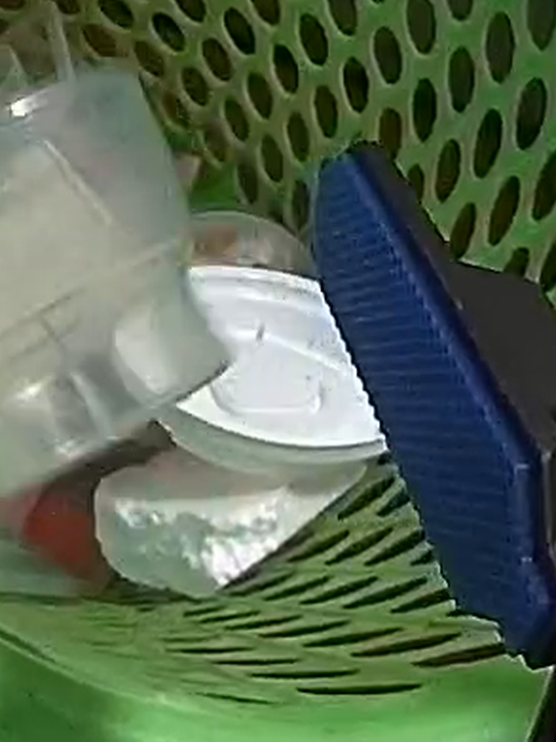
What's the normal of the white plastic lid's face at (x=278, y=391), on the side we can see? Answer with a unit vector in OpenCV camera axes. (0.38, -0.45, -0.81)
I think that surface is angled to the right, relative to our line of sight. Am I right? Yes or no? yes
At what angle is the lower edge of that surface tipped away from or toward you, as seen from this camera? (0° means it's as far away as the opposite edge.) toward me by 28 degrees
